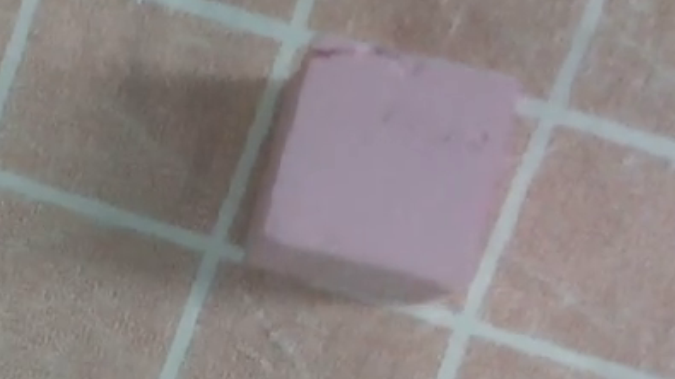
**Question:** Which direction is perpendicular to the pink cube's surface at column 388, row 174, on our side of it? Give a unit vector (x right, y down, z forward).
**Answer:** x=0.15, y=-0.14, z=-0.98

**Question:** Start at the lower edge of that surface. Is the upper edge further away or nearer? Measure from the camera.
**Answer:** Further away.

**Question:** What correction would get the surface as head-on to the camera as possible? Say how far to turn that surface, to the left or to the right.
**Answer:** Turn it left by 10°.

